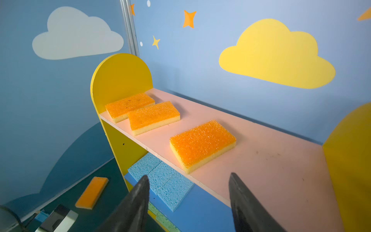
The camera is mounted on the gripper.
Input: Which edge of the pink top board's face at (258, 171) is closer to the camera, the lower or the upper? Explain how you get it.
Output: Normal (right, down, forward): (-0.01, -0.82, -0.57)
Result: The lower edge.
